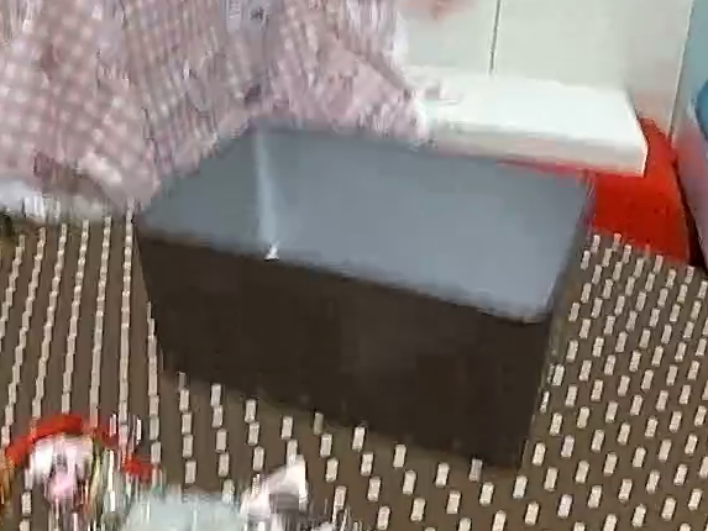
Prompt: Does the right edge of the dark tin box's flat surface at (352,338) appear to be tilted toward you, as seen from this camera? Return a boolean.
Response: true

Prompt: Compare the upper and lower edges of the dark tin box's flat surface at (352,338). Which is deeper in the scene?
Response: the lower edge

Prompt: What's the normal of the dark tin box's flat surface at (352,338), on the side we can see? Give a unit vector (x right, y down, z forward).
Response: x=-0.38, y=0.52, z=-0.77

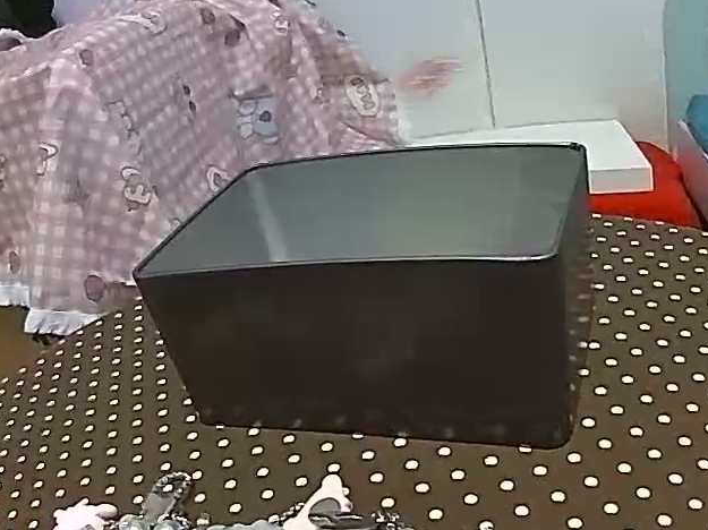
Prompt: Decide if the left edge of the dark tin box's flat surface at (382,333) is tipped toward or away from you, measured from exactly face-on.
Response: away from me

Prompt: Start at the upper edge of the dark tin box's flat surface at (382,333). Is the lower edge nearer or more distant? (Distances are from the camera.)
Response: more distant

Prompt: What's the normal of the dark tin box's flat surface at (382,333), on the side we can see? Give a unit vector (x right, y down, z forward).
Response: x=-0.33, y=0.50, z=-0.80

